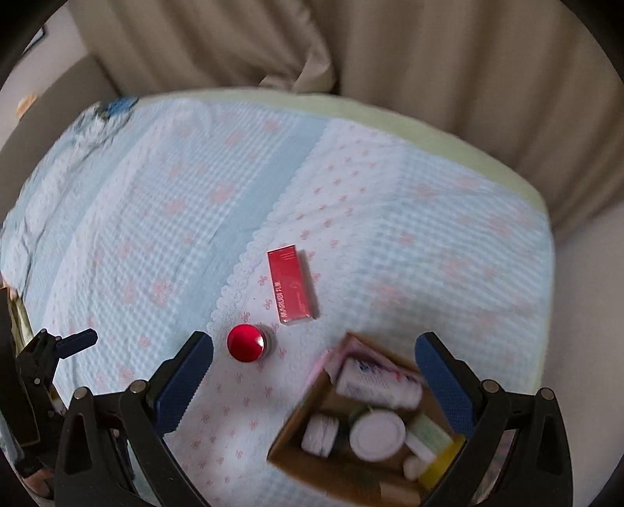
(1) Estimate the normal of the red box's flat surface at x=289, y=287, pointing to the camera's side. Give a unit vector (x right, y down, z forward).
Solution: (-0.11, -0.38, -0.92)
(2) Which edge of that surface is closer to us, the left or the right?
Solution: Right
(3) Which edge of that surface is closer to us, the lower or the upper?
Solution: Lower
